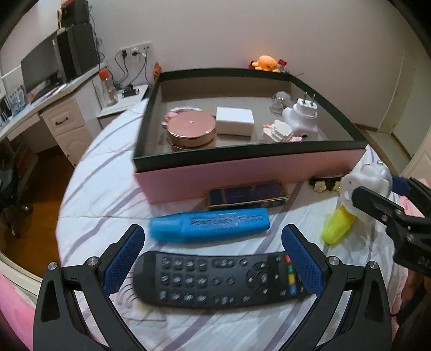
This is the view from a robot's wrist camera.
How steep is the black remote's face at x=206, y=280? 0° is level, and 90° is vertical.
2 degrees

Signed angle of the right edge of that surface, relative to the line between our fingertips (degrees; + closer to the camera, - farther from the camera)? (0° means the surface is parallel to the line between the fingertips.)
-2

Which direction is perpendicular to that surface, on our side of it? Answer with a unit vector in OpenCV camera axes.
(0.07, -0.67, -0.74)

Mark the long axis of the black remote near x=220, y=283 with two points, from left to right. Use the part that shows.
x=133, y=274 and x=307, y=272

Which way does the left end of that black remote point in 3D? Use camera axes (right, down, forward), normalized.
(-1.00, -0.04, -0.05)

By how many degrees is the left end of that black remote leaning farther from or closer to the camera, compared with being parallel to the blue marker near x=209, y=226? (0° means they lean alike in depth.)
0 degrees

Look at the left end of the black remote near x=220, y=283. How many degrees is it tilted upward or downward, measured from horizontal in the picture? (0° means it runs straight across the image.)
1 degree downward

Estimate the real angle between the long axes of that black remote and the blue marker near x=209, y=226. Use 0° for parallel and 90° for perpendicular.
7 degrees

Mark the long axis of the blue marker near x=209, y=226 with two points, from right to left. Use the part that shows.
x=269, y=219 and x=149, y=229

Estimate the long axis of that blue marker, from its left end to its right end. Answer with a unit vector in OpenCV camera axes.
(0.99, -0.05, 0.13)

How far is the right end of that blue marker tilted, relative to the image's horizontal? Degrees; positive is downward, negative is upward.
-5

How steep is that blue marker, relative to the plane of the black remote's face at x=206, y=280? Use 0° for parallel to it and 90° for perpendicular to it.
0 degrees

